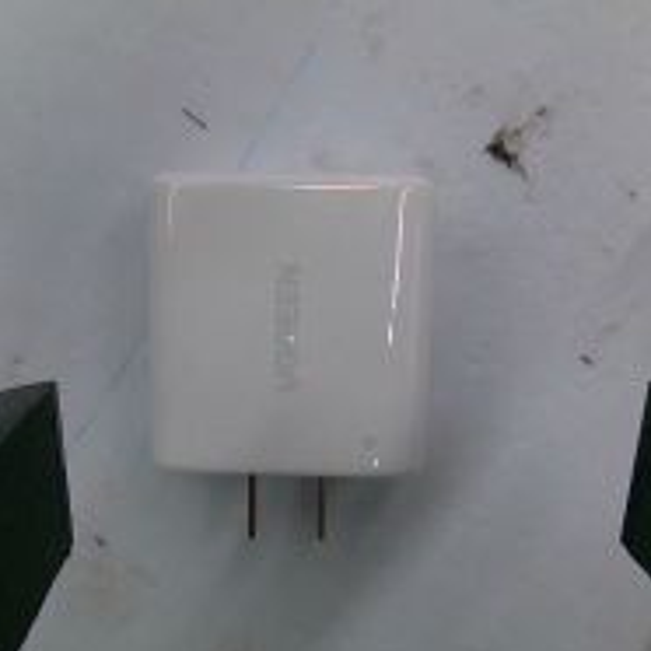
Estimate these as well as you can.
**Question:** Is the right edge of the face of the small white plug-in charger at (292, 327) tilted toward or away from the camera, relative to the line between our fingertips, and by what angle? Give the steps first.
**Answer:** Normal (right, down, forward): x=0.01, y=0.01, z=-1.00
Line between the fingertips: x=1.00, y=0.00, z=0.06
Result: Toward by 3°

